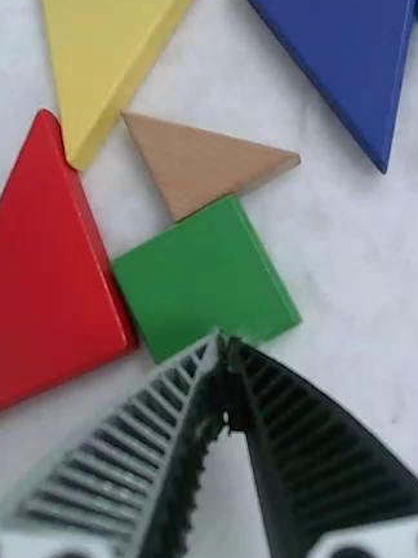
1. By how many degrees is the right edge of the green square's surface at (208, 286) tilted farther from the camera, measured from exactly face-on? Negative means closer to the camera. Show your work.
Normal (right, down, forward): (-0.29, -0.08, -0.95)
Result: -17
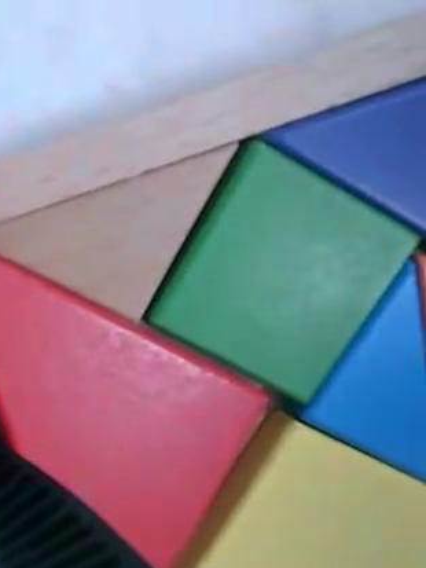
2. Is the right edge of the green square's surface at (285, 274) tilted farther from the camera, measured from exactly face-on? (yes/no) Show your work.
Normal (right, down, forward): (0.32, 0.23, -0.92)
Result: Yes.
